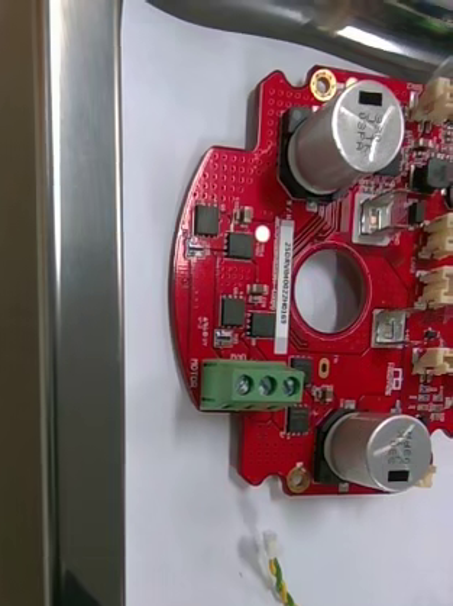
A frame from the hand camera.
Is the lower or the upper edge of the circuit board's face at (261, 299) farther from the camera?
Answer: upper
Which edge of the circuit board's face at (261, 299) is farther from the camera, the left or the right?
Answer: right
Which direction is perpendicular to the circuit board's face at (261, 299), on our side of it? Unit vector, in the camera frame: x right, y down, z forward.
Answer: x=0.49, y=-0.12, z=-0.87
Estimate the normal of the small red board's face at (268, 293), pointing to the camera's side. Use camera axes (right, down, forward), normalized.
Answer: x=0.49, y=-0.12, z=-0.87
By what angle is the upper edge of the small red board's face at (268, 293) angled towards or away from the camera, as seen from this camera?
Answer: away by 9°
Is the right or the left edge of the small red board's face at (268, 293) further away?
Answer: right
